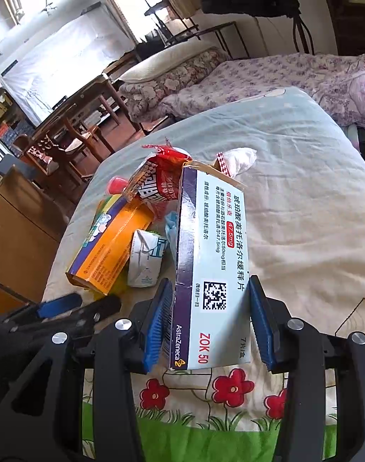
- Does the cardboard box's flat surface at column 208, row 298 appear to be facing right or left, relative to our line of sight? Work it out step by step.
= Normal (right, down, forward): x=0.41, y=-0.23, z=-0.88
Result: Right
